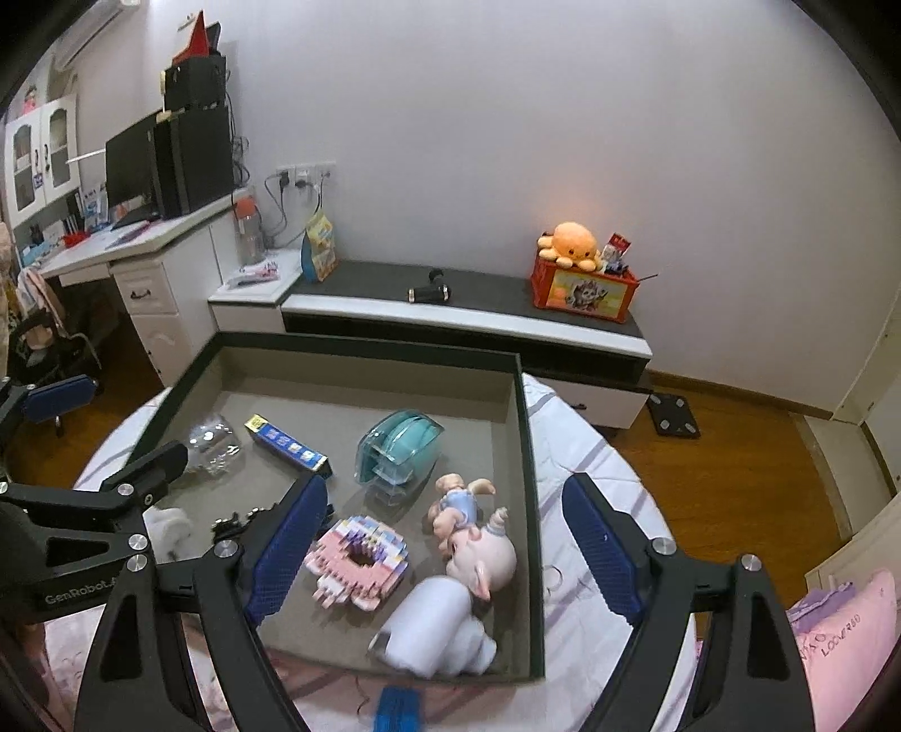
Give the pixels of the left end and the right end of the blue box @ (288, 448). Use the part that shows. (245, 422) and (333, 473)
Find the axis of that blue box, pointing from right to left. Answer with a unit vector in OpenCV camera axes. (-0.92, -0.31, 0.26)
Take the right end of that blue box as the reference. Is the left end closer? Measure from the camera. No.
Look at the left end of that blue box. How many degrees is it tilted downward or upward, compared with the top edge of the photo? 30° upward.
